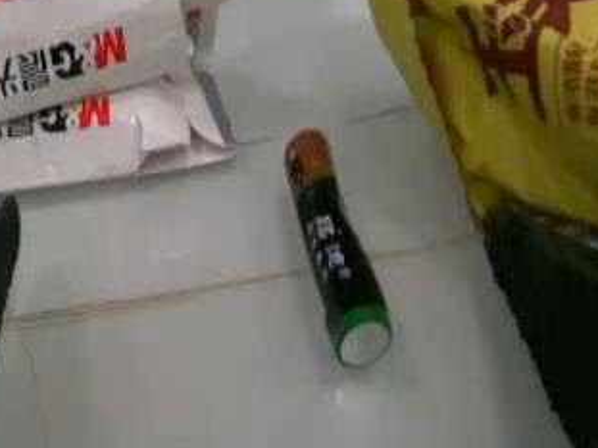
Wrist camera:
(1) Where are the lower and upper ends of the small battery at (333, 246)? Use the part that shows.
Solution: (371, 363) and (296, 133)
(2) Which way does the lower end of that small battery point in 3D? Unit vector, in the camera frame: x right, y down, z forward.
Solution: [0.25, 0.64, -0.73]
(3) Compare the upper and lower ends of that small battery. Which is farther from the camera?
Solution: the upper end
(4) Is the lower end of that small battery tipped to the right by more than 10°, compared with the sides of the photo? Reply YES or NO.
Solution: YES
